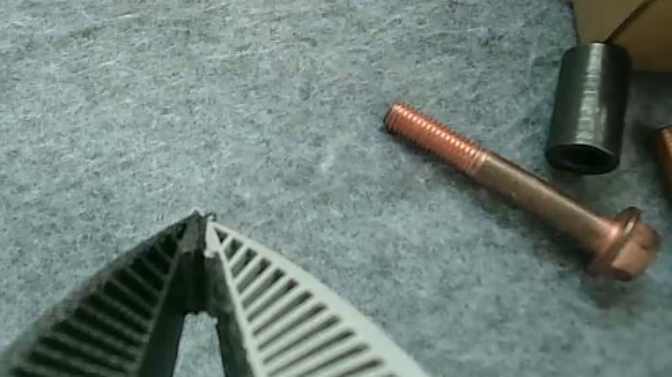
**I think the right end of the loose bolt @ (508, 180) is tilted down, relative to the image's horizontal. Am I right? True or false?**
True.

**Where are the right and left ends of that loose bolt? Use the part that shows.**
(650, 263) and (387, 110)

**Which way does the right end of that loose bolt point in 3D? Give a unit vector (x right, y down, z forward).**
(0.82, 0.54, -0.19)

